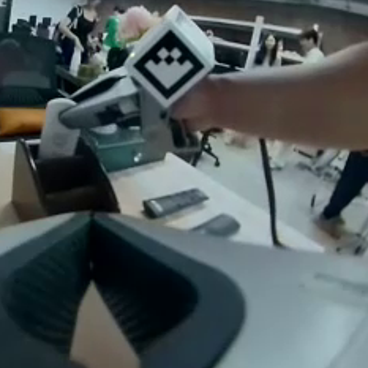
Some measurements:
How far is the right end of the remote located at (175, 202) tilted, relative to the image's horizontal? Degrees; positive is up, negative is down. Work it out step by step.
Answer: Ends: right (206, 193); left (144, 211)
Result: 17
